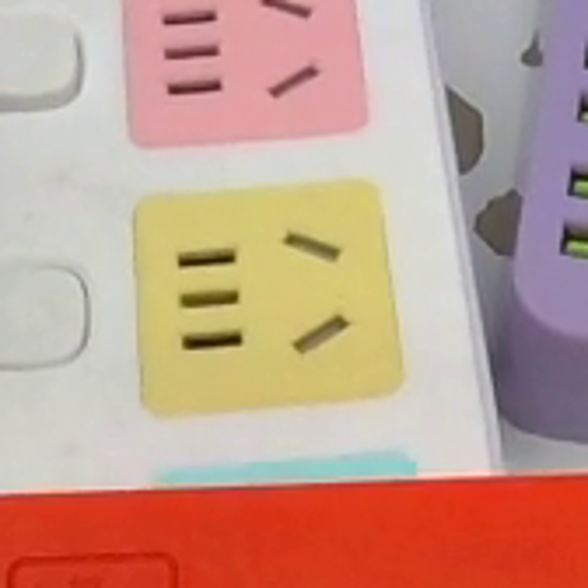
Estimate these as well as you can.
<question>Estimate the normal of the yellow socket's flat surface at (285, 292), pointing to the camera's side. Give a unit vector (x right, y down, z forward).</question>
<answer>(-0.03, -0.48, -0.87)</answer>
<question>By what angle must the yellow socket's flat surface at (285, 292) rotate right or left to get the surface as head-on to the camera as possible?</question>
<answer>Turn it right by 2°.</answer>
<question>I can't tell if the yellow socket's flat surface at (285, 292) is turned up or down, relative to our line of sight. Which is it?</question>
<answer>Up.</answer>
